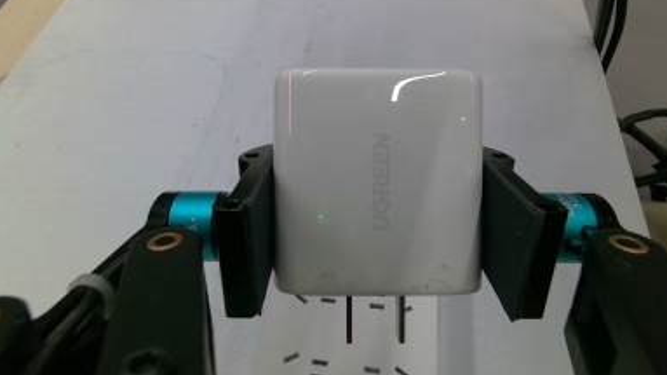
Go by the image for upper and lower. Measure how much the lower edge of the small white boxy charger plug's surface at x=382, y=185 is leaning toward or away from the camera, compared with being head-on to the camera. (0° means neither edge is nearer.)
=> away by 6°
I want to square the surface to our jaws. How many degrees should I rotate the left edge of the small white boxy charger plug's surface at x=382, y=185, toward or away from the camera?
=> turn it toward the camera by 1°
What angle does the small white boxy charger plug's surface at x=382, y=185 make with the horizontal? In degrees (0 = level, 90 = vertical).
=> 33°
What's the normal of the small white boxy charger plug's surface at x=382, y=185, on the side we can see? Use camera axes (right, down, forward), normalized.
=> x=-0.04, y=0.11, z=-0.99
